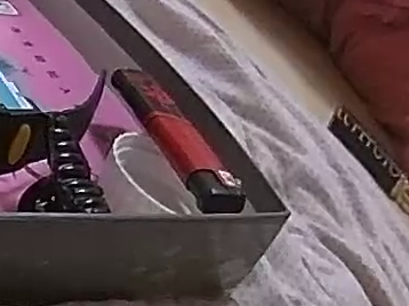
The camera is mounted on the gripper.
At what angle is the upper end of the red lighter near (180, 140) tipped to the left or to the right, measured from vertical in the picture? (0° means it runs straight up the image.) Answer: 38 deg to the left
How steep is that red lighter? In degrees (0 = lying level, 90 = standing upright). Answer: 4 deg
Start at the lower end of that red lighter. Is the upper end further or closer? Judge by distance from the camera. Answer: Further
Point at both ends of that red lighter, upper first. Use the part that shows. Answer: (119, 66) and (236, 219)
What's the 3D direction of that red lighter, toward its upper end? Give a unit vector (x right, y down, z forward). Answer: [-0.52, -0.61, 0.60]
